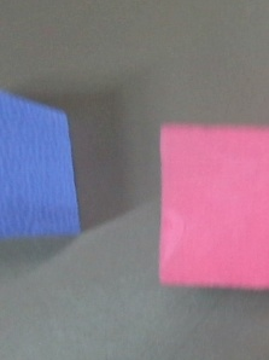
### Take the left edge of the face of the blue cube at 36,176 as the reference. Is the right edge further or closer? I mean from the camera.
Further

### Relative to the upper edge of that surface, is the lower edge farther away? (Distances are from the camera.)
No

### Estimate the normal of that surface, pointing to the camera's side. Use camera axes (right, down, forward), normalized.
[0.85, -0.10, -0.51]

